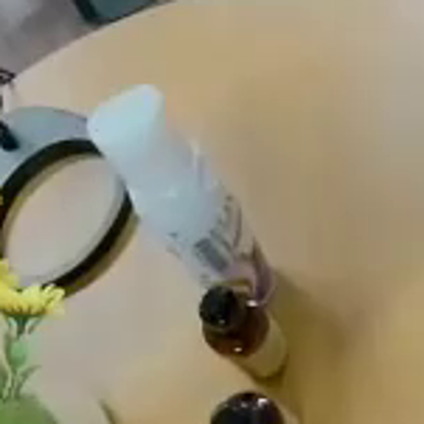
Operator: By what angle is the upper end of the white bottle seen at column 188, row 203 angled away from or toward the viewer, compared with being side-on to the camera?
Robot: 43° toward.
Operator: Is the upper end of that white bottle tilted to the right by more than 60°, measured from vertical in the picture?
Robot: No.
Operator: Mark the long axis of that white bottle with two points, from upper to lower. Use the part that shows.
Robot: column 107, row 100 and column 263, row 300
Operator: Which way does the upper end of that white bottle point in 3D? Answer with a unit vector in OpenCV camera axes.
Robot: (-0.44, -0.61, -0.66)
